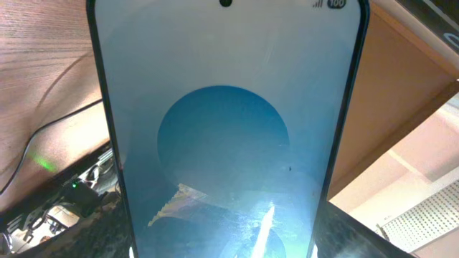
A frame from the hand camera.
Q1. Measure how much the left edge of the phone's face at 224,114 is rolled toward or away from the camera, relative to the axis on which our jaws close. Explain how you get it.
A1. Normal (right, down, forward): (-0.04, 0.35, -0.94)
Line between the fingertips: (1.00, 0.01, 0.00)
Result: 2 degrees away

